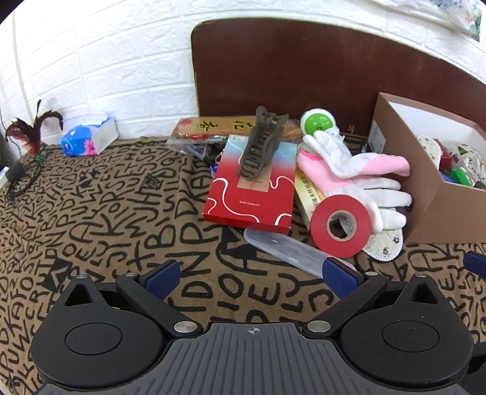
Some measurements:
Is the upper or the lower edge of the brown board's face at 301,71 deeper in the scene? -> The lower edge
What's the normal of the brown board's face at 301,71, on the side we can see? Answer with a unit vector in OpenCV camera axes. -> (-0.16, 0.66, -0.74)
